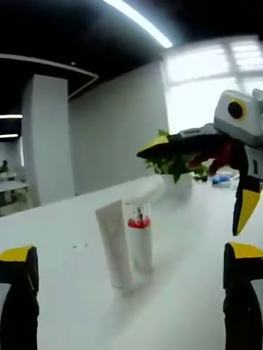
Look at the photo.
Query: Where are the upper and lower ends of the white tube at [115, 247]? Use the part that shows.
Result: [107, 202] and [124, 291]
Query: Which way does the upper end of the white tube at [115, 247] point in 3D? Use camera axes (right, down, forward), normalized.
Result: [-0.12, -0.98, -0.13]
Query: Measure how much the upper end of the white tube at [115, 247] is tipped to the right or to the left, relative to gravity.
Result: Left by 2°
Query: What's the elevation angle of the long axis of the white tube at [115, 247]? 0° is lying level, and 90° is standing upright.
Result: 88°
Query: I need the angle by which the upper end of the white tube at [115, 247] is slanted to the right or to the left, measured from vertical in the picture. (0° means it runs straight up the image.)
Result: Left by 11°
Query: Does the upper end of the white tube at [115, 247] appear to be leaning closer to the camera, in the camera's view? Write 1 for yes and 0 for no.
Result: 1
